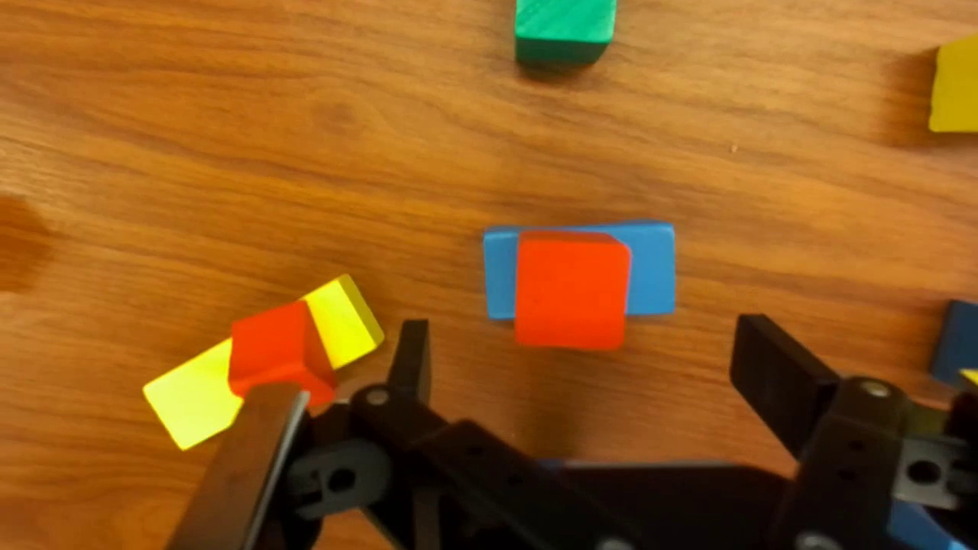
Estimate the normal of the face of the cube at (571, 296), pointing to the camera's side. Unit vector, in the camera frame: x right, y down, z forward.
[-0.11, 0.24, -0.97]

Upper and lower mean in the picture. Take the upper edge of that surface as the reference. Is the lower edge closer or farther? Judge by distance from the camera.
farther

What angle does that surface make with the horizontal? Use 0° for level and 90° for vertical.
5 degrees

